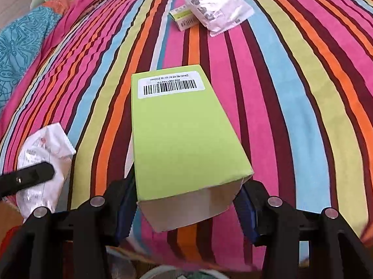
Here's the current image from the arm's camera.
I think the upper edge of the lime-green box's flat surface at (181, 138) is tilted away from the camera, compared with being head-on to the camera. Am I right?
yep
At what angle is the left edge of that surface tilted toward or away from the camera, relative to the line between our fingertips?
toward by 1°
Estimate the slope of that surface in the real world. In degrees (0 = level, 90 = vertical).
19°
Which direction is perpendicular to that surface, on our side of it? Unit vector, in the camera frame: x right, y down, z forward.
x=0.01, y=-0.61, z=-0.79
